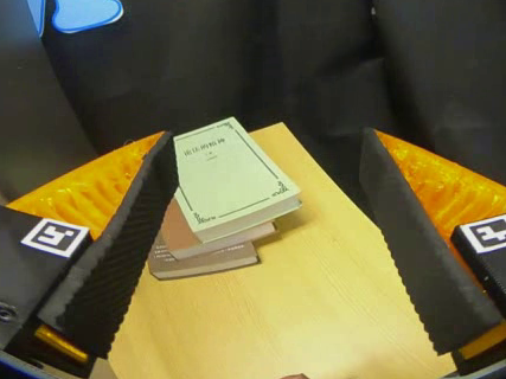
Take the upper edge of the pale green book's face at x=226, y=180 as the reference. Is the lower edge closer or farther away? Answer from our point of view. closer
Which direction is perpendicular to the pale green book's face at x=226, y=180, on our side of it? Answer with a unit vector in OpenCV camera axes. x=-0.26, y=-0.58, z=-0.77
